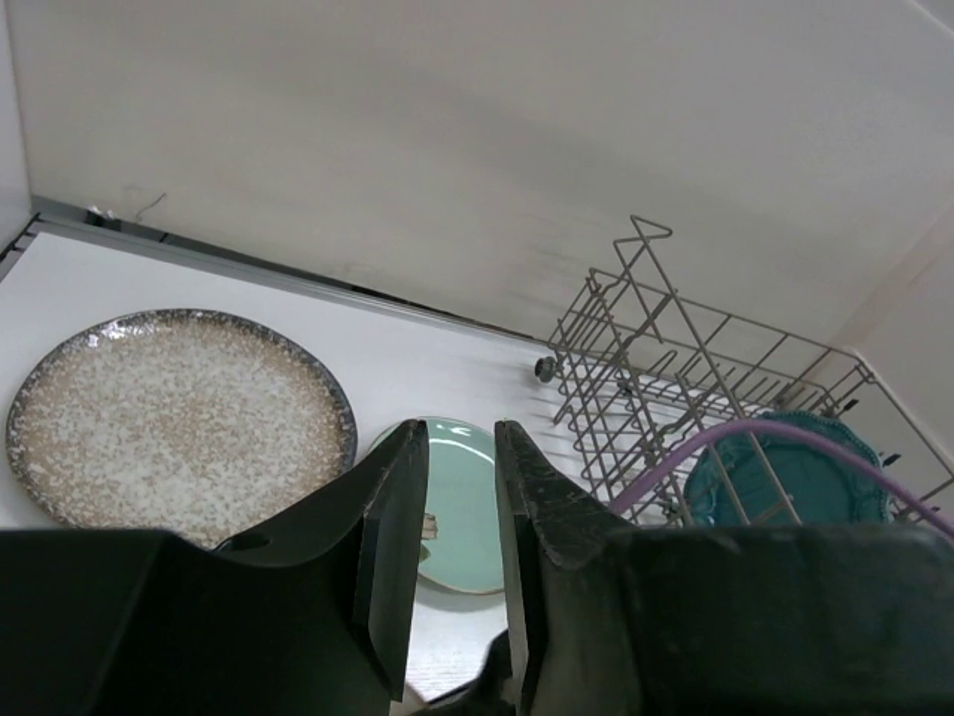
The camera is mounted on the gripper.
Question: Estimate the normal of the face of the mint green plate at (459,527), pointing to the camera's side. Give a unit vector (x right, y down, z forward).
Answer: [0.39, -0.70, -0.60]

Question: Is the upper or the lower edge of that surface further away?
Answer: the upper edge

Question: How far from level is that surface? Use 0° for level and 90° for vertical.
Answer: 1°

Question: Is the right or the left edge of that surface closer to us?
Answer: the left edge

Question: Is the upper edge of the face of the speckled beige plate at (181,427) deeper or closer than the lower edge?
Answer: deeper

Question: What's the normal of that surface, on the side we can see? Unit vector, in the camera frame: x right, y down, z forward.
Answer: [0.41, -0.70, -0.59]

